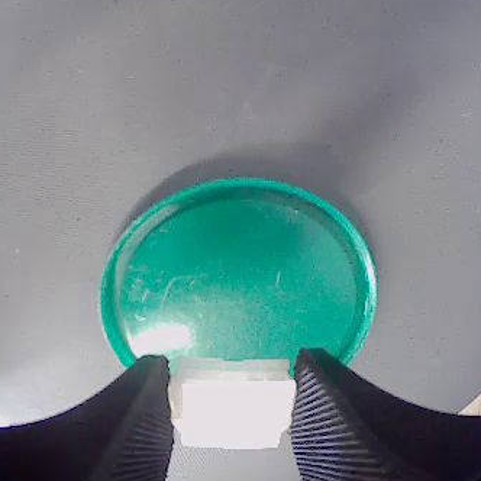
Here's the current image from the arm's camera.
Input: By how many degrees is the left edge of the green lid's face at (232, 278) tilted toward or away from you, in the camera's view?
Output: Toward me by 5°.
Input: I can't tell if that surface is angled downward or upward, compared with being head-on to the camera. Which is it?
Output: Downward.
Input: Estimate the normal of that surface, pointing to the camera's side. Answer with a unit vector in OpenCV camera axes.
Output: x=0.10, y=0.27, z=-0.96
